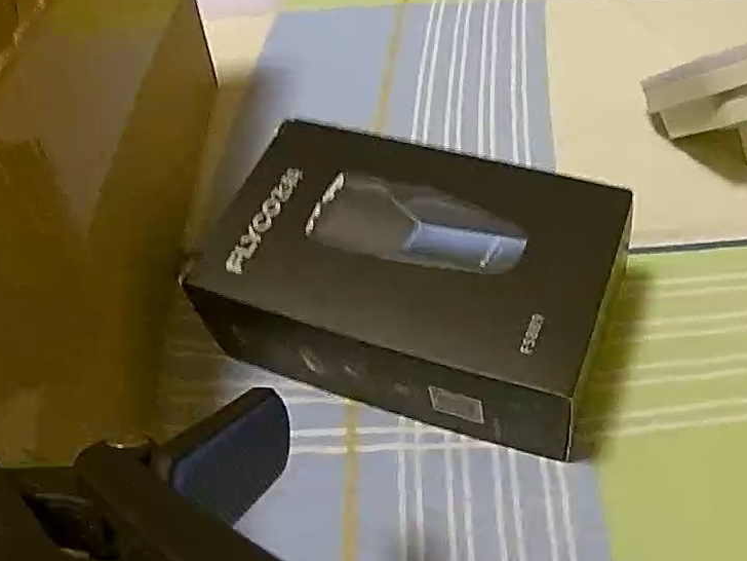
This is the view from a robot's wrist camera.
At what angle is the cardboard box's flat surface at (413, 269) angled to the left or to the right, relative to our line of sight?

to the left by 7 degrees

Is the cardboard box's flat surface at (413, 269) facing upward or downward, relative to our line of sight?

upward

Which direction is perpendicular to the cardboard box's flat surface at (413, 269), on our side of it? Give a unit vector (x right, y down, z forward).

[-0.14, -0.57, -0.81]

